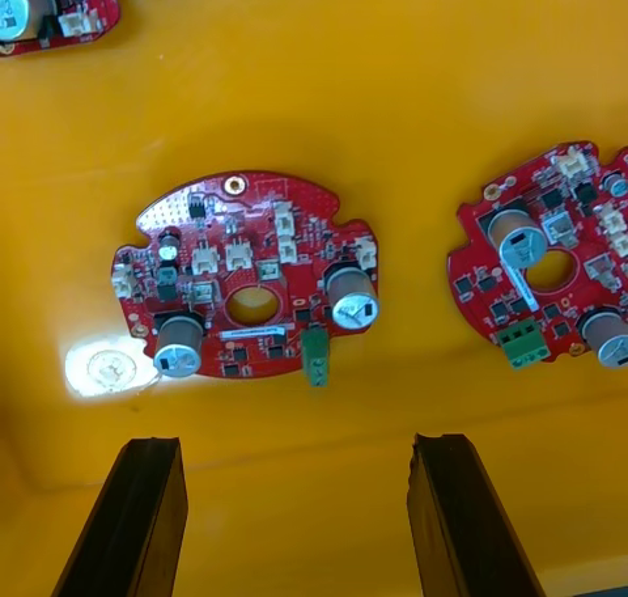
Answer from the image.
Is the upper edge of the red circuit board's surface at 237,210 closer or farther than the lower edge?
closer
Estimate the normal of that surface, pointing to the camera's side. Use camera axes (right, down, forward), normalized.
[0.14, 0.63, -0.76]
